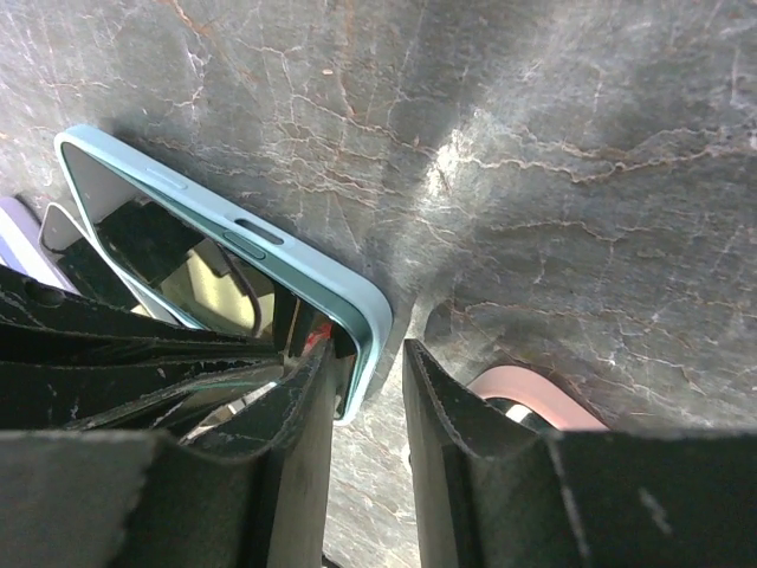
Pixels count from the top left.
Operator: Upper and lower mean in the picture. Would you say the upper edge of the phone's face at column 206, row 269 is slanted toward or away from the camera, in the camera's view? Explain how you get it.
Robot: Normal (right, down, forward): (-0.53, 0.54, -0.65)
Result: toward
